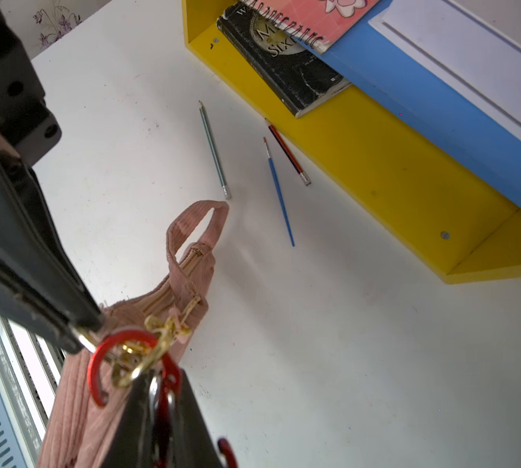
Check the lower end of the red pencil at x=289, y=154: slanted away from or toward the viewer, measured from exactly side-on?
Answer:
toward
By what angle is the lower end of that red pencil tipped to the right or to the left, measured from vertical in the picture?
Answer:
33° right
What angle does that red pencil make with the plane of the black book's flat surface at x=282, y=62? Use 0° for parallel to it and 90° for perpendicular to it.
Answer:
0°
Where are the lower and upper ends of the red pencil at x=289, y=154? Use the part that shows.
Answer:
x=309, y=184 and x=269, y=123
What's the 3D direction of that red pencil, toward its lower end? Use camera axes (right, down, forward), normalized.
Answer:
(0.48, 0.87, -0.14)
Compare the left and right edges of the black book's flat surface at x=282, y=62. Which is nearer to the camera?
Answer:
left
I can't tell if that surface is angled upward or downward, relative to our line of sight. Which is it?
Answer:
up
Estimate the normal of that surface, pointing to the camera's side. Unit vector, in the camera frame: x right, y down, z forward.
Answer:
(0.17, -0.25, -0.95)
